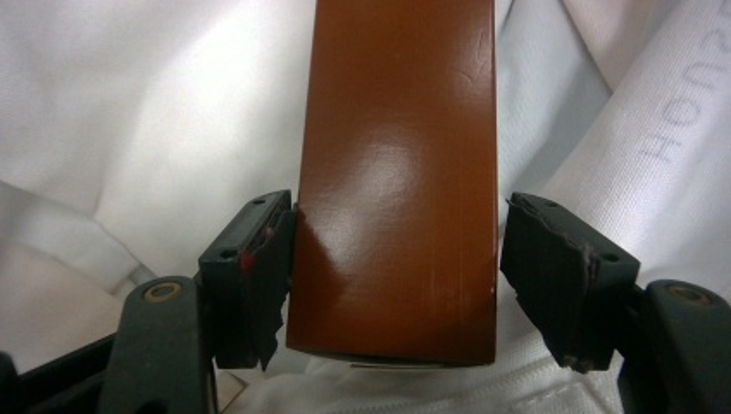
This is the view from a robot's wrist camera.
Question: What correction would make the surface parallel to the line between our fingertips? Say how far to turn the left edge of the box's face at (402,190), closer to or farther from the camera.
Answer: Turn it closer to the camera by 7 deg

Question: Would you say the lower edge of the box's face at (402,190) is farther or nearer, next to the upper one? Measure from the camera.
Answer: Nearer

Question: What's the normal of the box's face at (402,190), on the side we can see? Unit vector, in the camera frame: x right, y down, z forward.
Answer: x=-0.11, y=-0.16, z=-0.98

